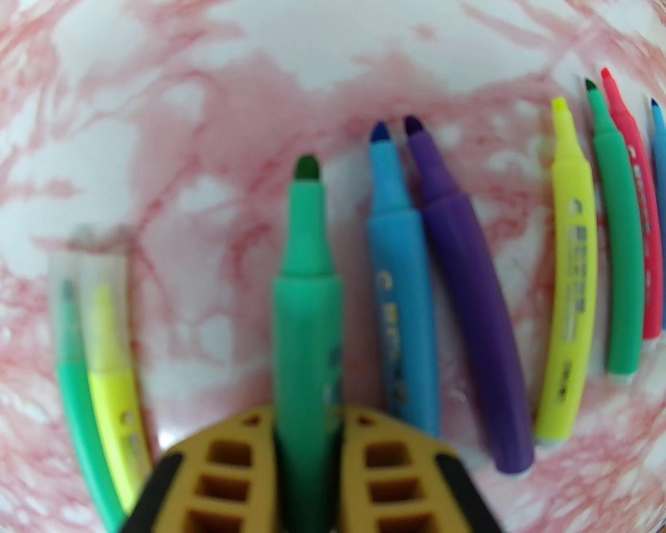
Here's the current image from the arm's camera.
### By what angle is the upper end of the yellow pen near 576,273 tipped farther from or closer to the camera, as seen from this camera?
Farther from the camera by 3 degrees.

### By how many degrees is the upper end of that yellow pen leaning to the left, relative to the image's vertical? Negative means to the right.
-1

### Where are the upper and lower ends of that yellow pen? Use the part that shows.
556,97 and 548,446

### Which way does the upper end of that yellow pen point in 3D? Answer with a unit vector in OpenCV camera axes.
[0.05, -1.00, 0.04]

